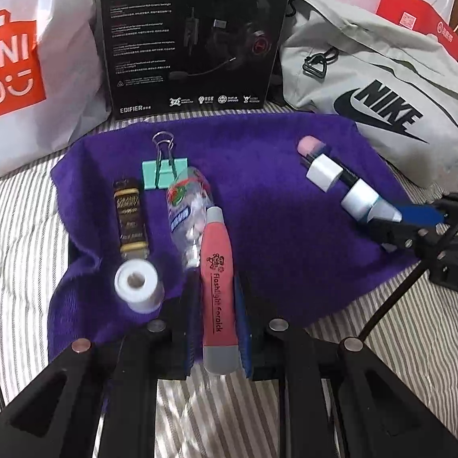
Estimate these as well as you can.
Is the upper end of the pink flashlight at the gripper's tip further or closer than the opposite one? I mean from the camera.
further
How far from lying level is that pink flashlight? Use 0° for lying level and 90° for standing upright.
5 deg
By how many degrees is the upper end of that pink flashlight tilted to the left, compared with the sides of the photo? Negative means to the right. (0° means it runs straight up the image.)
2
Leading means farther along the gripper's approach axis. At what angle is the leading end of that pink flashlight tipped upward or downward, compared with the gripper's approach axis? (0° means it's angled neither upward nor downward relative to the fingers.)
47 deg up
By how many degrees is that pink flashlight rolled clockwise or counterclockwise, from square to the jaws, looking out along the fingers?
2 deg CCW
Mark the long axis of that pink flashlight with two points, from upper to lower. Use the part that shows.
<215, 206> and <220, 375>
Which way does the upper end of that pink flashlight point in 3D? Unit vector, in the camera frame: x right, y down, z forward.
x=-0.05, y=-0.91, z=0.41
